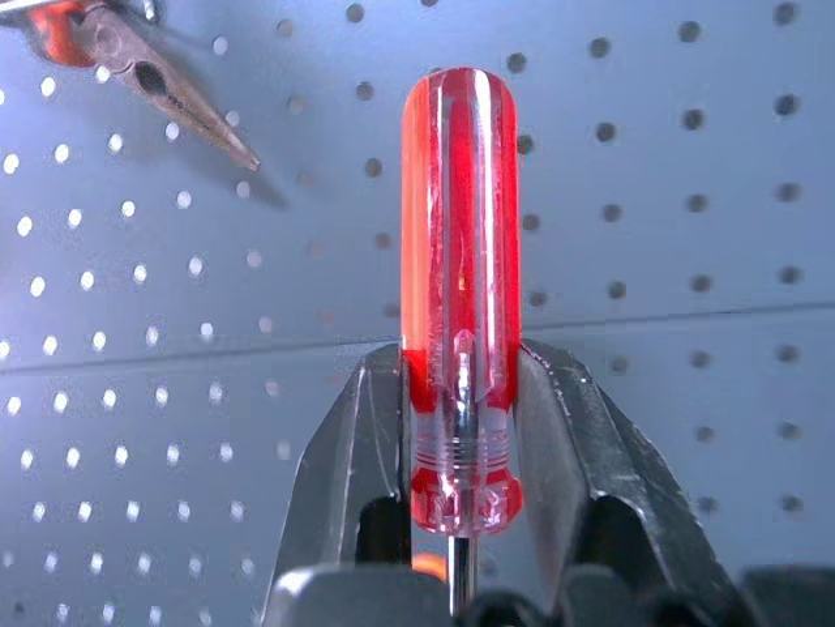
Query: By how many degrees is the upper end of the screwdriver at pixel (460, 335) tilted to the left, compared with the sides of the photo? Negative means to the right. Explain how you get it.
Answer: Ends: upper (454, 68); lower (465, 613)
Result: 1
